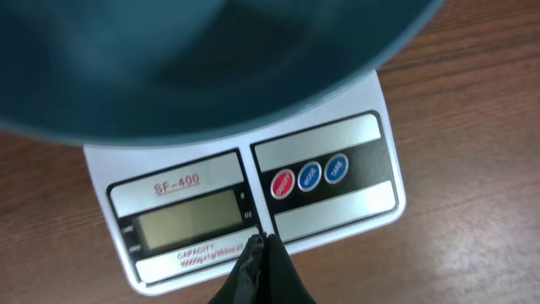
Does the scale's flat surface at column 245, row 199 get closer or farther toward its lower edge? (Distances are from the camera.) Farther.
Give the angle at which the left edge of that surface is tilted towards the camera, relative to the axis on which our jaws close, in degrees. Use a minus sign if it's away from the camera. 4
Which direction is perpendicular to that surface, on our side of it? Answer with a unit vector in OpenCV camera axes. (0.07, 0.08, -0.99)
